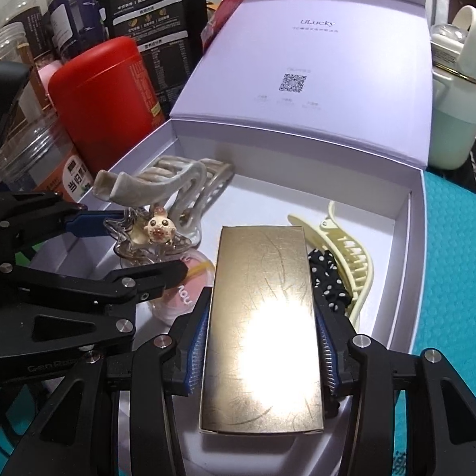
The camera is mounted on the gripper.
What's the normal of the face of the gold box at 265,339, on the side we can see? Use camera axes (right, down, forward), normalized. (-0.11, -0.63, -0.77)
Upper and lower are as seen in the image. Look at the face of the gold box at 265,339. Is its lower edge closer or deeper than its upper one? Closer.
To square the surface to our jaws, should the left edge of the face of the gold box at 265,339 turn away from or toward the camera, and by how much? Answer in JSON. {"turn": "toward", "degrees": 2}
